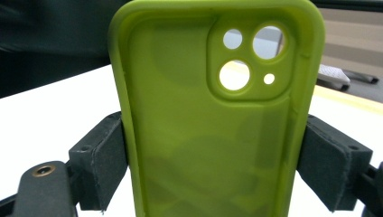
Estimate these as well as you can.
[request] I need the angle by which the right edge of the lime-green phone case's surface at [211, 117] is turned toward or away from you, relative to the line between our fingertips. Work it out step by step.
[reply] Normal (right, down, forward): (0.04, 0.34, -0.94)
Line between the fingertips: (1.00, 0.01, 0.01)
Result: 2° away from me
